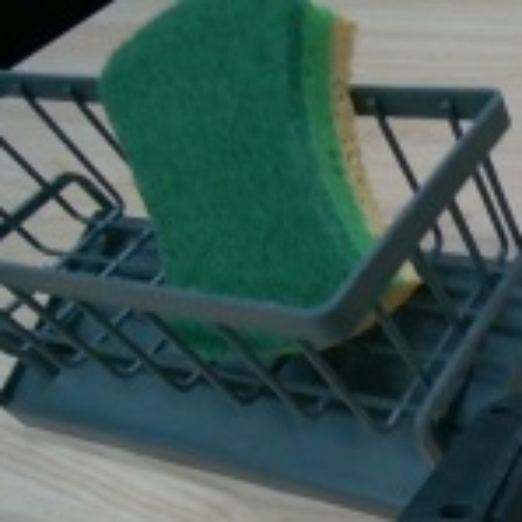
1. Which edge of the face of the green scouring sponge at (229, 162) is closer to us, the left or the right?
right
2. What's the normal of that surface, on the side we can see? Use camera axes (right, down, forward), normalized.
x=-0.72, y=-0.06, z=-0.69
